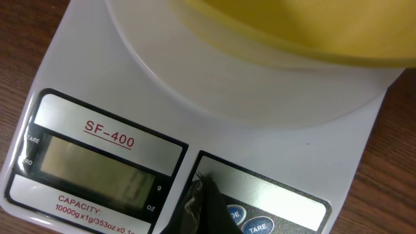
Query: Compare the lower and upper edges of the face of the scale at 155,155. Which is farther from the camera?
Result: The lower edge
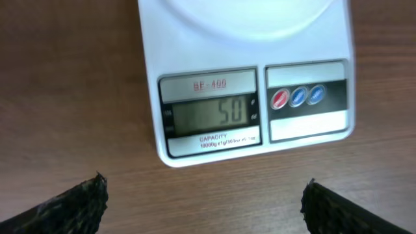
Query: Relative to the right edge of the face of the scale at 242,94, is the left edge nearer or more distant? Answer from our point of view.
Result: Nearer
